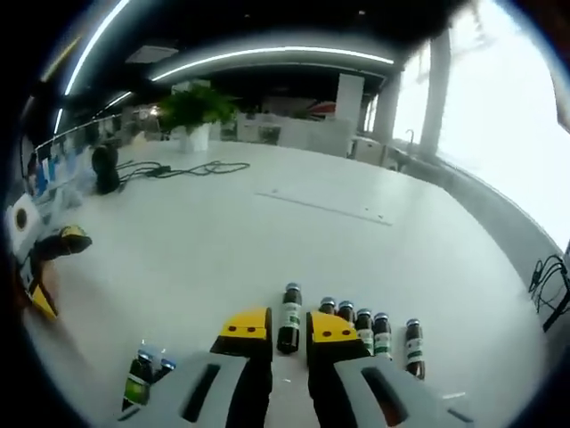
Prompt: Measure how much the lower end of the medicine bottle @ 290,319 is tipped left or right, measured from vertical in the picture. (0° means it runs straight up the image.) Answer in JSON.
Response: {"direction": "left", "degrees": 5}

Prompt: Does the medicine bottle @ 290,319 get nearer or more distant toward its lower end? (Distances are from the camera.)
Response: Nearer

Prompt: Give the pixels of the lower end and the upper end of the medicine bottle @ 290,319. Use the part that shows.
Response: 286,354 and 293,283

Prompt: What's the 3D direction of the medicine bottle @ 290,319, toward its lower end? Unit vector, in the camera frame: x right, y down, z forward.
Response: x=-0.11, y=0.50, z=-0.86

